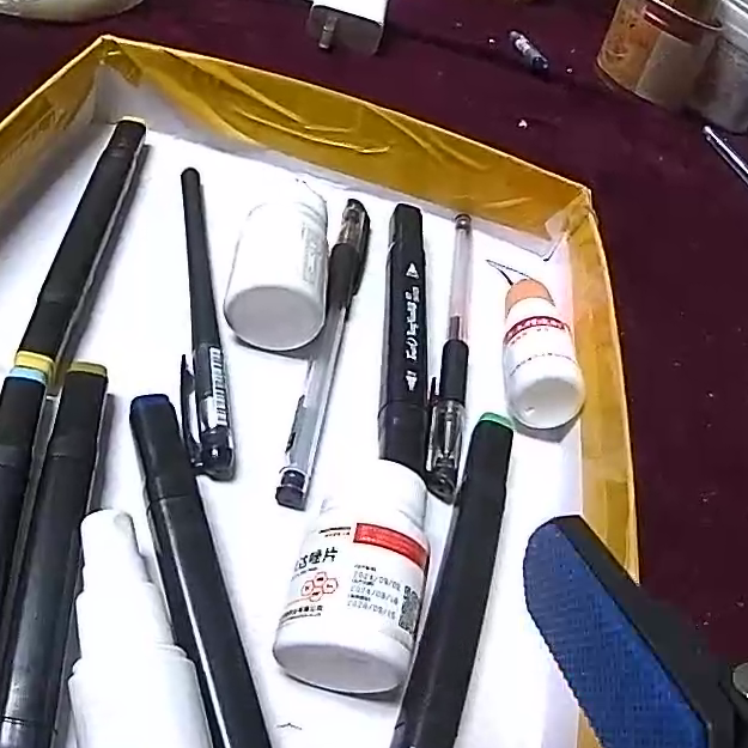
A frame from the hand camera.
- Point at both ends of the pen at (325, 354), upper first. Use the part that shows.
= (360, 200) and (286, 507)
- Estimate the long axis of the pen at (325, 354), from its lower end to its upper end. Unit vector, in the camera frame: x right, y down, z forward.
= (0.13, -0.75, 0.65)
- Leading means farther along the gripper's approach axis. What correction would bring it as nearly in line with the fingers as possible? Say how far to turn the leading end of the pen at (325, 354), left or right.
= turn it 19 deg left
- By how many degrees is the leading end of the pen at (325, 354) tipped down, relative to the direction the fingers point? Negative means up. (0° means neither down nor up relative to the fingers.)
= -31
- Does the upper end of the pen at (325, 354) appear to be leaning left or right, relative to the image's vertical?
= right
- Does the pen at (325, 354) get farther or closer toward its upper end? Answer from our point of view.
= farther
